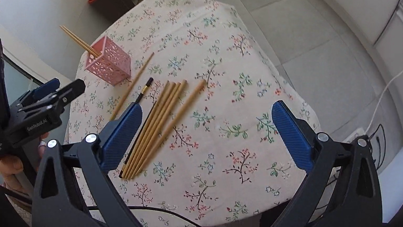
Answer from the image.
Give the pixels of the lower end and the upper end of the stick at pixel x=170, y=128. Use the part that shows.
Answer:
x=136, y=175 and x=204, y=79
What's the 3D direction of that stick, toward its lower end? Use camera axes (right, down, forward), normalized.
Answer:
[-0.56, 0.83, 0.04]
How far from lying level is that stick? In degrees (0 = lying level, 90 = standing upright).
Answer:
0°
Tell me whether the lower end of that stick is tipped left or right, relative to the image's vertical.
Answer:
left
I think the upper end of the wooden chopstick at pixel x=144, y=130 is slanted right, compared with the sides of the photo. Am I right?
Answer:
yep
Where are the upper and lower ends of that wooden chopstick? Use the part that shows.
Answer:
x=170, y=82 and x=122, y=177
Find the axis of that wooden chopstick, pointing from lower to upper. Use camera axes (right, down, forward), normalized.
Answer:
[0.44, -0.90, 0.03]
